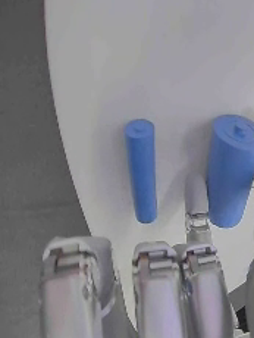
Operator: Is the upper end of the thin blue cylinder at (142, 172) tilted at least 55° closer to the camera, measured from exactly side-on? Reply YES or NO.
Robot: NO
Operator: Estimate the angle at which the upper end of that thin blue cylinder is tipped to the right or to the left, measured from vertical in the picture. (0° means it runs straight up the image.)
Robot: 5° left
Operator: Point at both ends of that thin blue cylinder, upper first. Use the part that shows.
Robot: (138, 119) and (148, 223)
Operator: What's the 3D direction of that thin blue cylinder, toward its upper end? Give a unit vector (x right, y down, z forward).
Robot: [-0.15, -0.79, -0.59]
